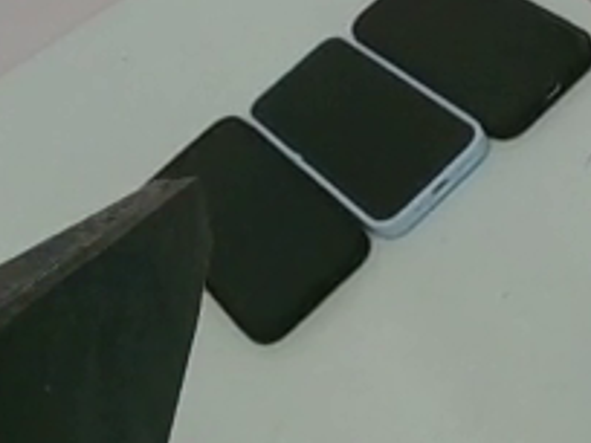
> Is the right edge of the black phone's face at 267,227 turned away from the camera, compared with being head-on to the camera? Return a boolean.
False
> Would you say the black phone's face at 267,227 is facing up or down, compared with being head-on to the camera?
Up
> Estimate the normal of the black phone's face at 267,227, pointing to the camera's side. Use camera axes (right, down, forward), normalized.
(-0.46, -0.56, -0.69)
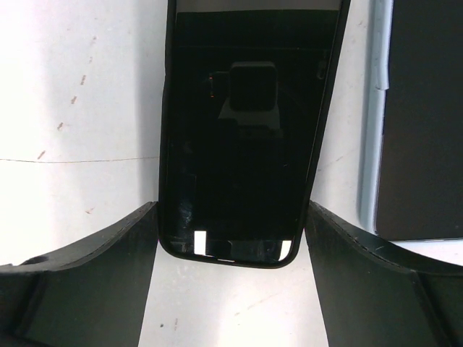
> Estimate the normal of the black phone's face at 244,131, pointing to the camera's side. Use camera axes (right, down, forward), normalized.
(-0.01, 0.27, -0.96)
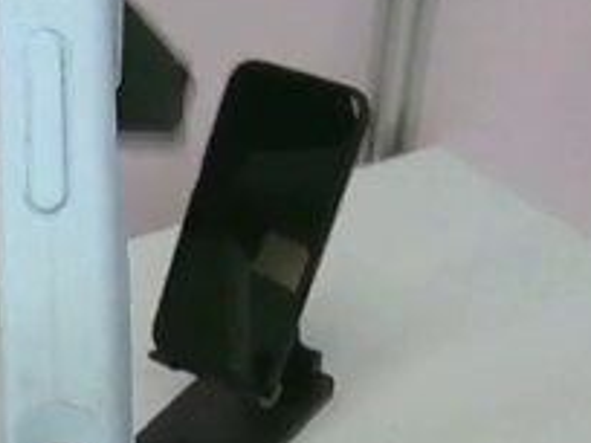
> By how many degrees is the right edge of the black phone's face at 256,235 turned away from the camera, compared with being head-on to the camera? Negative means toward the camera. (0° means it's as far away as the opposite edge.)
-27
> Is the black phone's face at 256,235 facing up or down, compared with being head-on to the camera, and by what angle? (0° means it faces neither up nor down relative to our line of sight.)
2° up
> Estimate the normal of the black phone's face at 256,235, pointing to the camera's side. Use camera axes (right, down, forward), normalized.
(-0.43, -0.04, -0.90)
